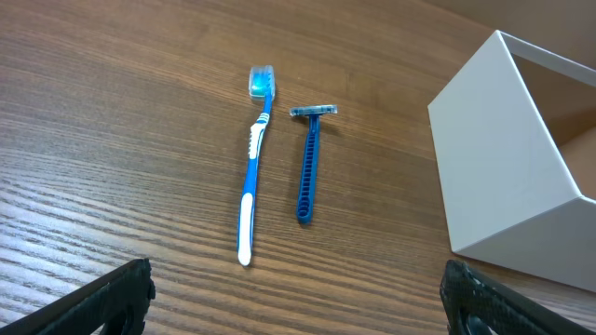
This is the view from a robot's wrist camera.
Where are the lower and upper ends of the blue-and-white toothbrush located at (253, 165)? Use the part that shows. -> (239, 265) and (267, 65)
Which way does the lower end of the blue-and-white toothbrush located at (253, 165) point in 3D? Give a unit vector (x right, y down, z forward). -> x=-0.04, y=0.83, z=-0.55
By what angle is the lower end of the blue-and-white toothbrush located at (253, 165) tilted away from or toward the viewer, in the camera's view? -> 37 degrees toward the viewer
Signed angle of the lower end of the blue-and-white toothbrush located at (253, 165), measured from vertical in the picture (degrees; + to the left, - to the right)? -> 8
